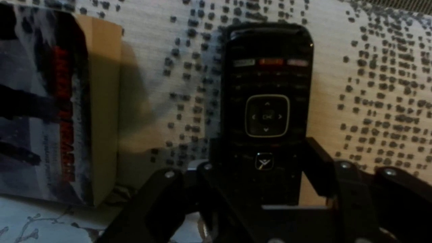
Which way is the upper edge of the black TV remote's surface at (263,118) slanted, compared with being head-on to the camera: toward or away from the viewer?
Toward.
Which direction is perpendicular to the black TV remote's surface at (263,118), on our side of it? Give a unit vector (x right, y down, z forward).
(0.05, 0.26, -0.96)
